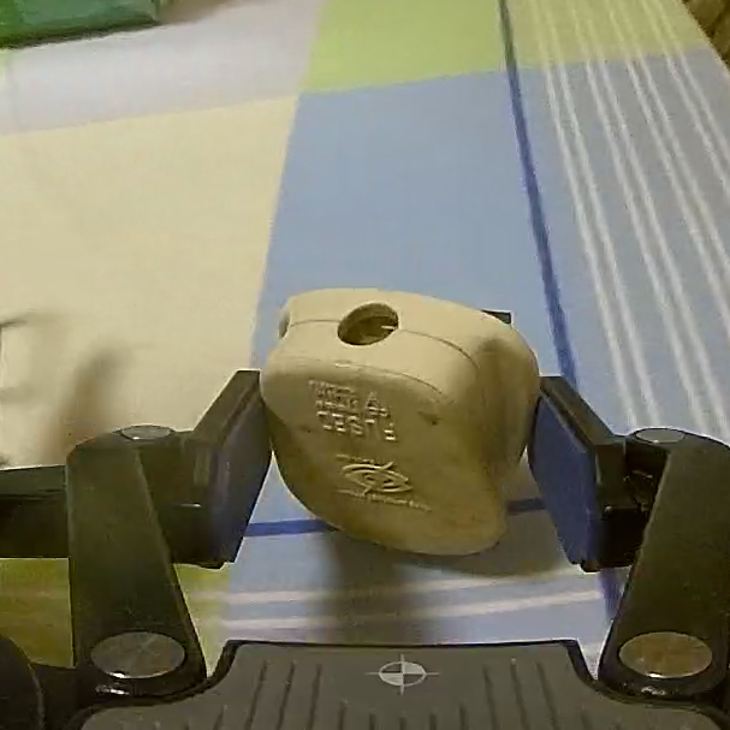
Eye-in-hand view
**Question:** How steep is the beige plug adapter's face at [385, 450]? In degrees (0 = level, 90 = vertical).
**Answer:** 81°

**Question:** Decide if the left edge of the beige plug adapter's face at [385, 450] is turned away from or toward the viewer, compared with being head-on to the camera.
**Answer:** away

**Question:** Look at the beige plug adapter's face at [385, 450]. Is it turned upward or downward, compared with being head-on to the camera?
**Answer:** down

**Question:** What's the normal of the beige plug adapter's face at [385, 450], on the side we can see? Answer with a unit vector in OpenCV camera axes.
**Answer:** x=-0.35, y=0.62, z=-0.70

